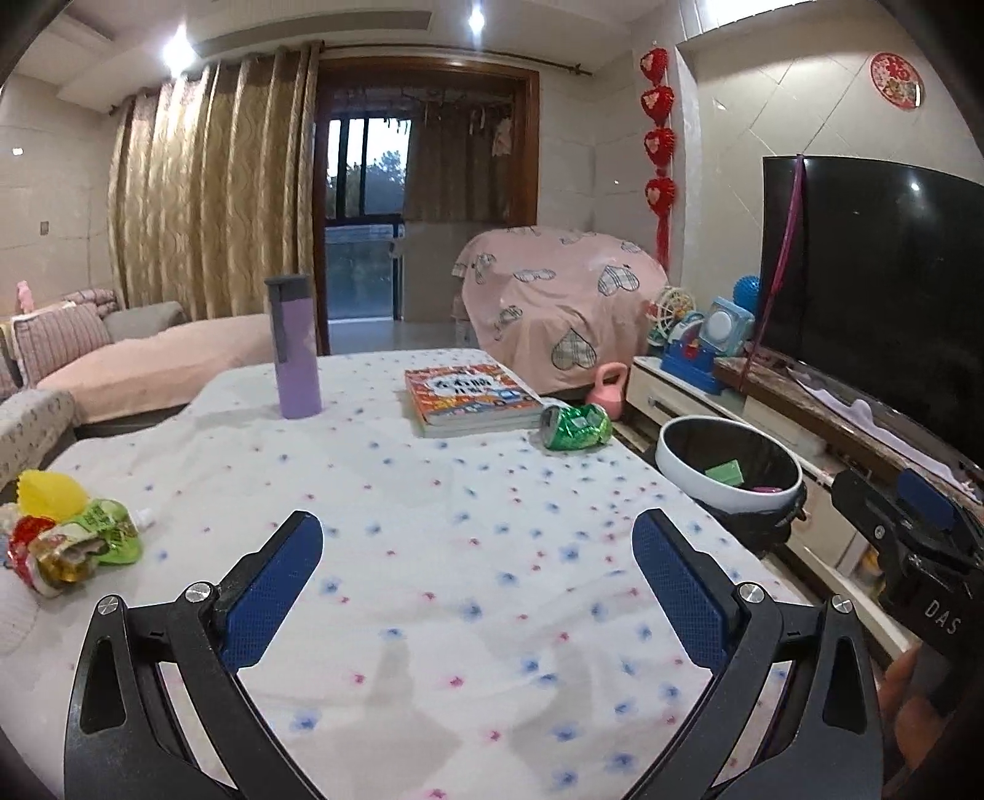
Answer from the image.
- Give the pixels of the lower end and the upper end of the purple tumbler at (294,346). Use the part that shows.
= (302,417) and (291,275)
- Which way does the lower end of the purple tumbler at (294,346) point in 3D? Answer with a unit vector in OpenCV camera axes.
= x=-0.07, y=0.92, z=0.37
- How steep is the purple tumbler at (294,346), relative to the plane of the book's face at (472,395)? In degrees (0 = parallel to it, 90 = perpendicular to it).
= 88 degrees
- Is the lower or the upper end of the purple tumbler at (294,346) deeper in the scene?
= lower
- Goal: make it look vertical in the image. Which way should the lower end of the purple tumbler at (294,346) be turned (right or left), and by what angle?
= turn it left by 5 degrees
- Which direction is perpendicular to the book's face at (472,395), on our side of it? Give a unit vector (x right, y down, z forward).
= x=0.09, y=-0.91, z=-0.40
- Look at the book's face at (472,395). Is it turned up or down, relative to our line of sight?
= up
